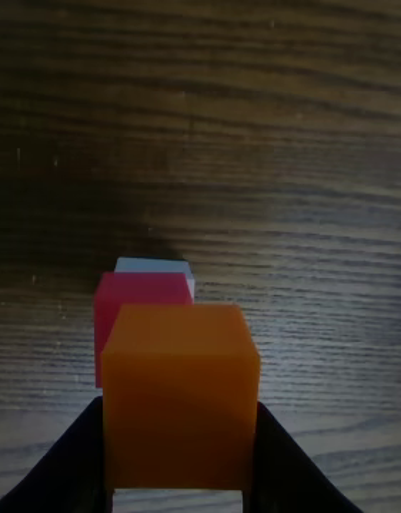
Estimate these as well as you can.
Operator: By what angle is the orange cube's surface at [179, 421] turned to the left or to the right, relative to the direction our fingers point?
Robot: 5 deg to the right
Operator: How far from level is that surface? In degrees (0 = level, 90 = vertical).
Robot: 3 deg
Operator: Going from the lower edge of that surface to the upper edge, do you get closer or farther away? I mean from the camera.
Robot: closer
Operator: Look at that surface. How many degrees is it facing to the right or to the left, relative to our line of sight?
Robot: 1 deg to the right
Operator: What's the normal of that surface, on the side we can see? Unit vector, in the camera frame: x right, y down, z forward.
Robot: x=0.07, y=0.17, z=-0.98
